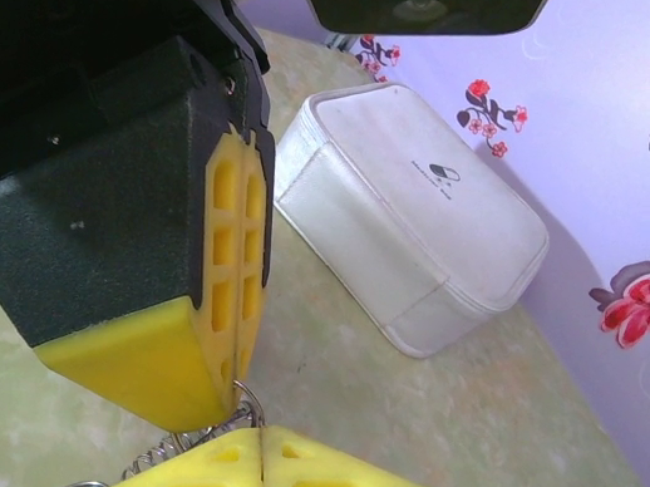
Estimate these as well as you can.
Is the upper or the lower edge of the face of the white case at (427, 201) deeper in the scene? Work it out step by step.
Normal (right, down, forward): x=0.53, y=-0.56, z=-0.64
Result: upper
